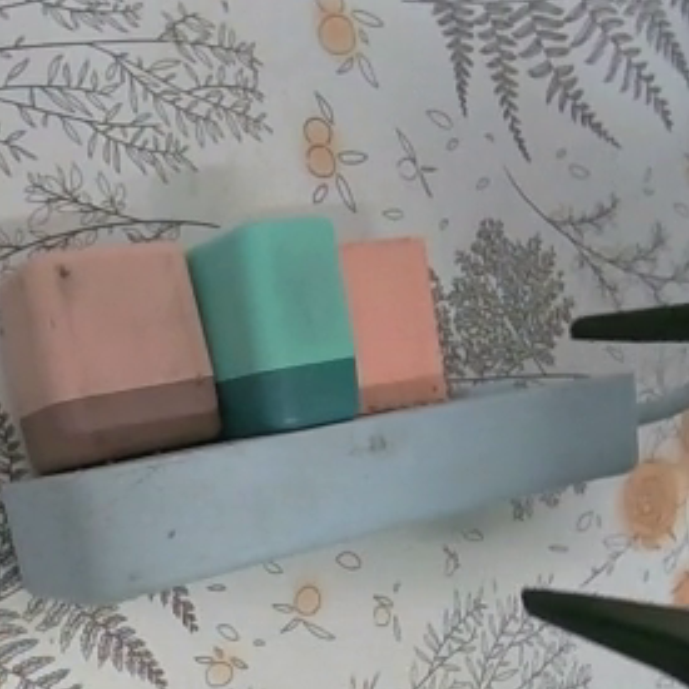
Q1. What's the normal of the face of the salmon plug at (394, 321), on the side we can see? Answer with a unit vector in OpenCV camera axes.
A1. [0.75, -0.22, -0.63]

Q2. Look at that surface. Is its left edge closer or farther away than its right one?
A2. closer

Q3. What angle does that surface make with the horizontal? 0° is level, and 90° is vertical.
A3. 9°

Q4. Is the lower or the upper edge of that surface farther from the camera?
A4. upper

